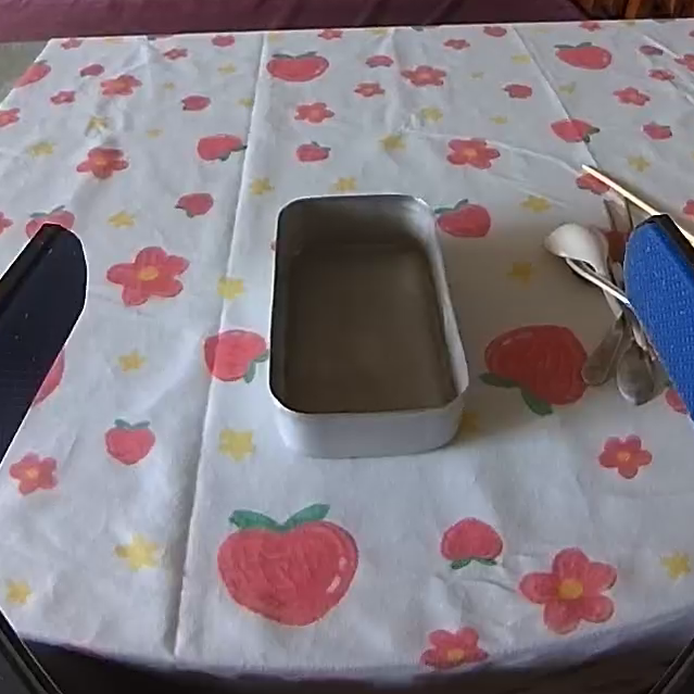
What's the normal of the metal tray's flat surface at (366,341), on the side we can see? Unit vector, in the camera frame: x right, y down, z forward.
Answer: x=-0.01, y=-0.62, z=-0.79
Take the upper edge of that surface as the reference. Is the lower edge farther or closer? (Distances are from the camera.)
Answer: closer
